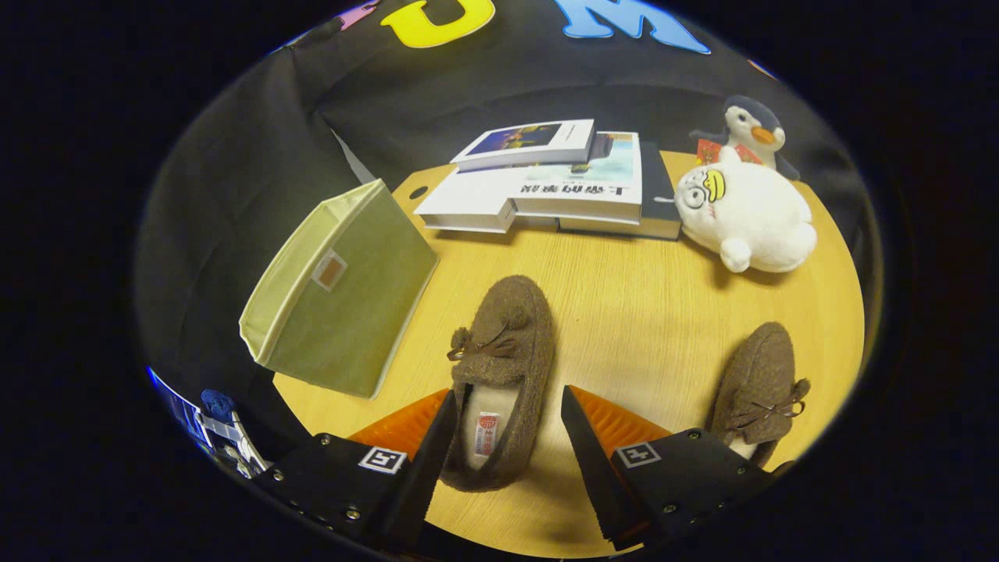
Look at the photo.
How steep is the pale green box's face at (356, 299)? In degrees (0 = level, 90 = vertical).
89 deg.
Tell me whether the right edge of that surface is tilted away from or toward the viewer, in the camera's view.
Away.
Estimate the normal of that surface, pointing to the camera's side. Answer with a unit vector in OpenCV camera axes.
x=0.90, y=0.07, z=-0.42
